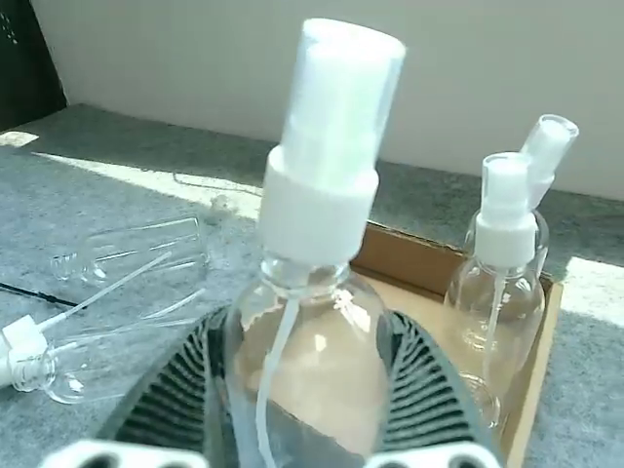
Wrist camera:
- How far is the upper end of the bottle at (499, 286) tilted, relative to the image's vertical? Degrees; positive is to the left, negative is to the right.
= -3
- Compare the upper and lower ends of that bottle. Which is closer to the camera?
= the upper end
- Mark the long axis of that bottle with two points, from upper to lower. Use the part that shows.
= (506, 153) and (492, 427)
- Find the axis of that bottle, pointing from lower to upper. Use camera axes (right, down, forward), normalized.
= [-0.19, -0.82, -0.54]
